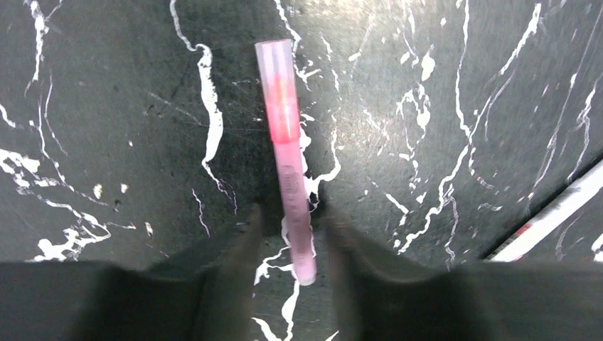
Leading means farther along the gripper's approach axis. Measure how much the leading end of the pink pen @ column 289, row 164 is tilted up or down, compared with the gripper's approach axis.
66° up
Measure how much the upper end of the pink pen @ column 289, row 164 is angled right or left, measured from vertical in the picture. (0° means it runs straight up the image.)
8° left
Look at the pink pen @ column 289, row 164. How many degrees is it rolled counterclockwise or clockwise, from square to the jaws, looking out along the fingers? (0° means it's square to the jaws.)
8° counterclockwise
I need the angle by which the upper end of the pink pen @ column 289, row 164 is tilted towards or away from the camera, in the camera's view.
29° towards the camera
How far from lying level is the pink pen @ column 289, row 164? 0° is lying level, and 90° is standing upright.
1°
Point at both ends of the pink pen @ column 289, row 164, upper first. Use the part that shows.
column 272, row 40 and column 306, row 285
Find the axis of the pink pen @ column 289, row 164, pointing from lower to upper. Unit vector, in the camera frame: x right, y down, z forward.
(-0.11, -0.89, -0.44)
